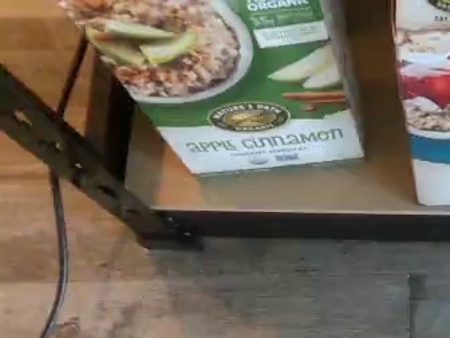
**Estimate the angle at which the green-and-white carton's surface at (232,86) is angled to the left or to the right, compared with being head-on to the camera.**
To the left by 1 degree.

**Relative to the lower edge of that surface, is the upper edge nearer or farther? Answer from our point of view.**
Nearer.

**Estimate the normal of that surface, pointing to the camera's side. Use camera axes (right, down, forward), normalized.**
[0.00, 0.90, -0.43]

